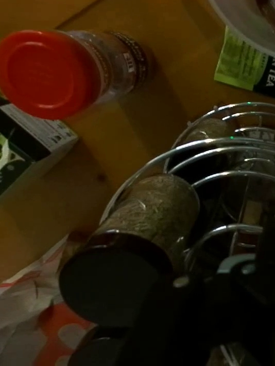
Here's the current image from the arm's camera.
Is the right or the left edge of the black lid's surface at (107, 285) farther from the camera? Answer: Left.
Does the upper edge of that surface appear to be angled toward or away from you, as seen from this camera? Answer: Toward.
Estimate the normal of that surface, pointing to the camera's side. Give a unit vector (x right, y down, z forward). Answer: [-0.37, 0.31, -0.88]
